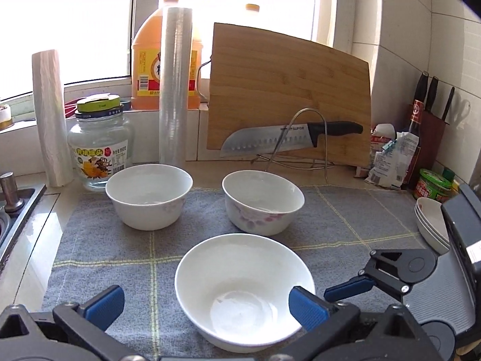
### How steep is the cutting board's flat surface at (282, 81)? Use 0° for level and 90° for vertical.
68°

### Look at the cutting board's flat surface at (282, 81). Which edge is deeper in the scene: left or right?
The right edge

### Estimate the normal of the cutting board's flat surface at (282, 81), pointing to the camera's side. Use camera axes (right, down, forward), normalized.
(0.24, 0.09, -0.97)

